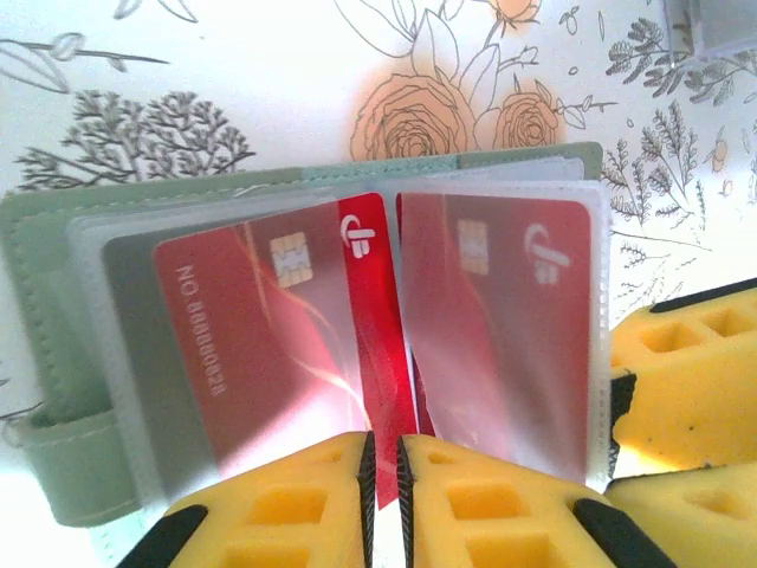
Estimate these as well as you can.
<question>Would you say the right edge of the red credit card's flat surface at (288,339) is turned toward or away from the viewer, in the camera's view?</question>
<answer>Away from the viewer</answer>
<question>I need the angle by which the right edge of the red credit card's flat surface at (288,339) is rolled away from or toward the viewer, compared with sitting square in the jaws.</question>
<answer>39 degrees away from the viewer</answer>
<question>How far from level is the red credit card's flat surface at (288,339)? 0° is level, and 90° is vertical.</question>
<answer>9 degrees</answer>
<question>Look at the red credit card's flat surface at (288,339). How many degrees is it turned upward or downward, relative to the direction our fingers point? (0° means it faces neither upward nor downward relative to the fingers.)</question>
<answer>15 degrees upward</answer>
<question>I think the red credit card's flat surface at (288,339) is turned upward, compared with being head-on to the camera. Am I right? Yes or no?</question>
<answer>No</answer>
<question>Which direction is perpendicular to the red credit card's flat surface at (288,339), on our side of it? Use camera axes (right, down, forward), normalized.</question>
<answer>(0.62, 0.14, -0.77)</answer>
